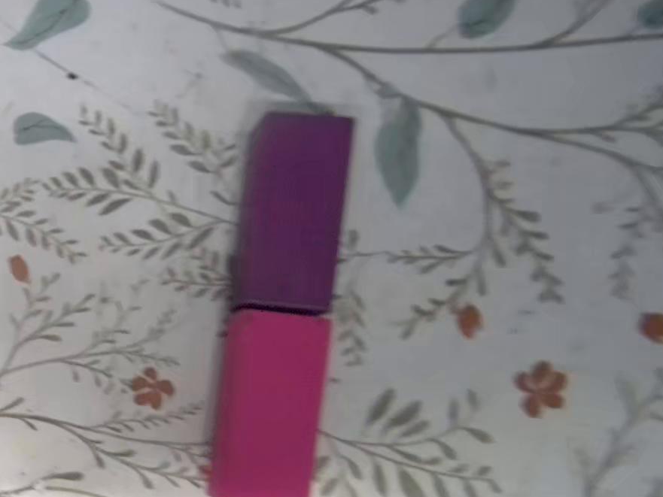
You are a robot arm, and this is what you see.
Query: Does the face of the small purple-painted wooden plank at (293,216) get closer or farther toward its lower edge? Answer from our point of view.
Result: closer
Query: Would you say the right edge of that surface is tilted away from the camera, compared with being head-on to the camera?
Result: yes
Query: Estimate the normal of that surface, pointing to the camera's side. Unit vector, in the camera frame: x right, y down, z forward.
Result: [0.40, -0.28, -0.87]
